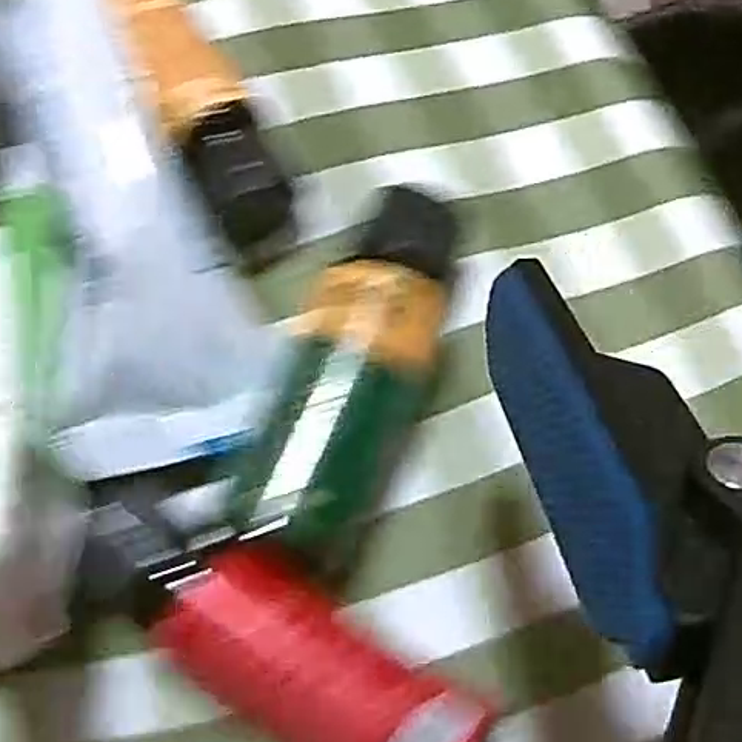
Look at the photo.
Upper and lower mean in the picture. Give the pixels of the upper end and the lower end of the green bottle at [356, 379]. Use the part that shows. [424, 193] and [281, 561]
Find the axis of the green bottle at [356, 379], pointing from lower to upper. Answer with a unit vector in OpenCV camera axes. (0.32, -0.89, 0.33)
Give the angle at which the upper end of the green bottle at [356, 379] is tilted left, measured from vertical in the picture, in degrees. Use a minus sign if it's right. -21
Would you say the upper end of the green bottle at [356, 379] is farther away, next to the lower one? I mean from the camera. yes
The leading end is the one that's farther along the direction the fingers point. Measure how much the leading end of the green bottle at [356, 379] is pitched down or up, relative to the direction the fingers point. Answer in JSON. {"direction": "up", "degrees": 37}
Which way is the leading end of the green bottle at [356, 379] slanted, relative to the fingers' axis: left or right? right
